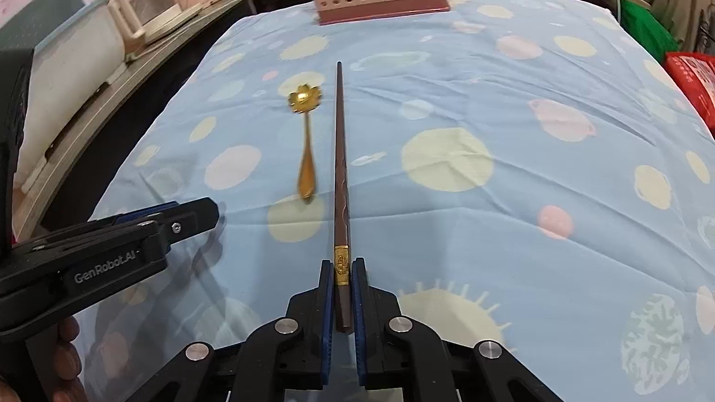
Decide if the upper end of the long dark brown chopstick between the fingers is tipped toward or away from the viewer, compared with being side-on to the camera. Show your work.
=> Ends: upper [338, 61]; lower [344, 332]
Axis, lower to upper (right, down, forward): [-0.05, -0.77, 0.64]
Result: Away
